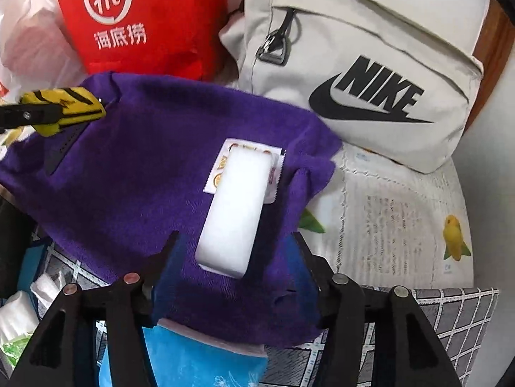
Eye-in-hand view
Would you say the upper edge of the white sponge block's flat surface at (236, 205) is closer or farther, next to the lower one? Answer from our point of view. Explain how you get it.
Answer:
Normal (right, down, forward): [0.11, -0.43, -0.90]
Result: farther
